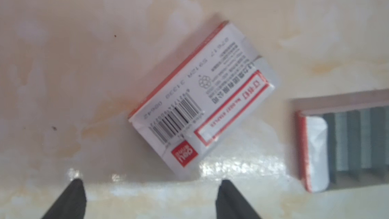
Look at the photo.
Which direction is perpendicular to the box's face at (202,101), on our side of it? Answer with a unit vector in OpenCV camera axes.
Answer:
x=0.19, y=0.25, z=-0.95
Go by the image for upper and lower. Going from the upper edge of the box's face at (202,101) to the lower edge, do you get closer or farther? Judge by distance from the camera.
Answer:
Farther.
